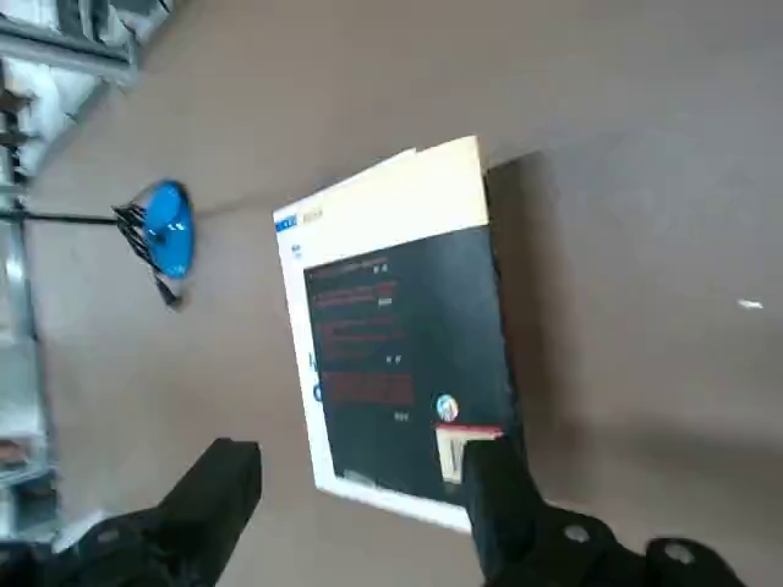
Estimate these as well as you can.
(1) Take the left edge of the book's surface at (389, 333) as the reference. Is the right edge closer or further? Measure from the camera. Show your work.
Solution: Normal (right, down, forward): x=-0.71, y=0.07, z=-0.70
Result: closer
